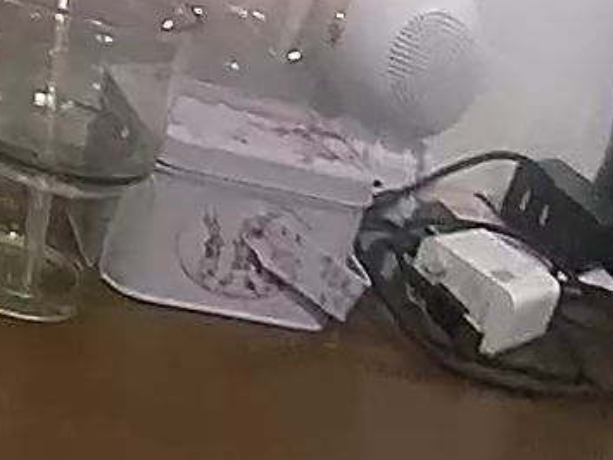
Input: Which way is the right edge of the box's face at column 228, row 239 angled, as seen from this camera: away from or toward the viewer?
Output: Away from the viewer
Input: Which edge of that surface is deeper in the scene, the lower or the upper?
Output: The lower edge
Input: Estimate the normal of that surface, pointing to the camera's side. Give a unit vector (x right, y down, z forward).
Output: [0.37, 0.35, -0.86]
